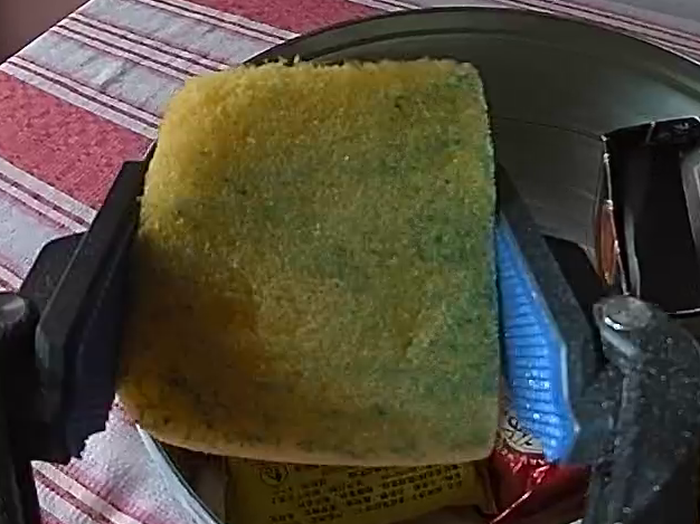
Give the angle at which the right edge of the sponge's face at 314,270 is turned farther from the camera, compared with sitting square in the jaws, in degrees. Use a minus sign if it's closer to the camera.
-2
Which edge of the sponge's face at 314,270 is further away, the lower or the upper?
the upper edge
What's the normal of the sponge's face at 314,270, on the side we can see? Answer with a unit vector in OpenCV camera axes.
[0.03, -0.28, -0.96]
